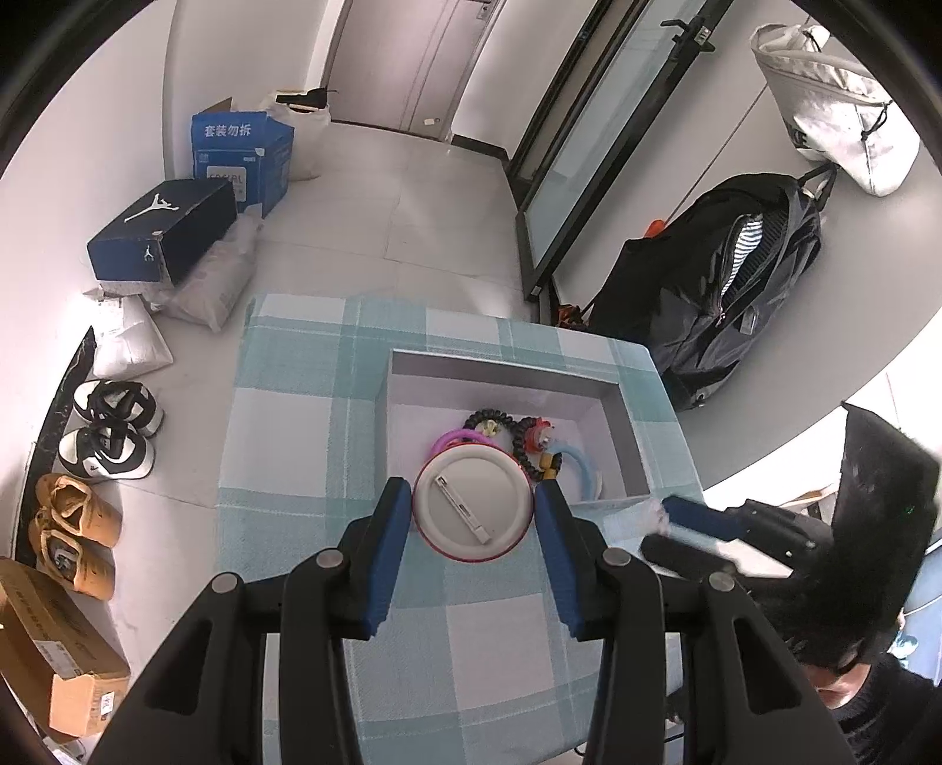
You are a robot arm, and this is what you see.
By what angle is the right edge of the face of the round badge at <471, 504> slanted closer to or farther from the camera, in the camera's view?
1 deg farther from the camera
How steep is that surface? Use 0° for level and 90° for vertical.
24 deg
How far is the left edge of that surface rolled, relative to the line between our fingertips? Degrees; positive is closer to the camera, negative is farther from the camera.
0
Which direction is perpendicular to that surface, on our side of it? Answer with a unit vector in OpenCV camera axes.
x=0.02, y=-0.35, z=-0.94
